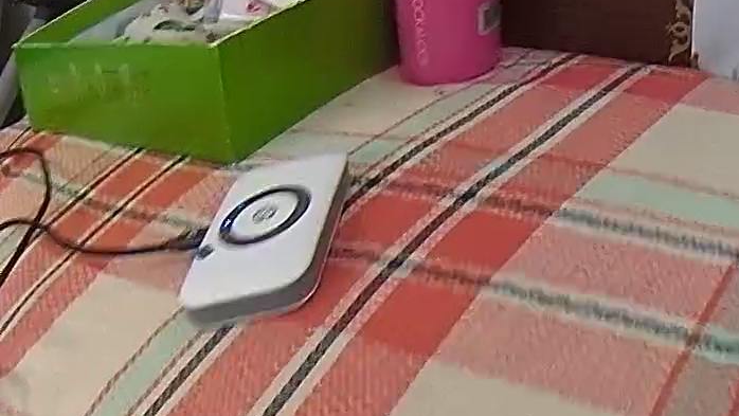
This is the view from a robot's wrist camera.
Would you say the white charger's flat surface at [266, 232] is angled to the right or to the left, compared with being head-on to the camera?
To the left.

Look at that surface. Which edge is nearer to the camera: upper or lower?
The lower edge.

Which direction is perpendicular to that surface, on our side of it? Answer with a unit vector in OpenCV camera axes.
(-0.22, -0.82, -0.52)

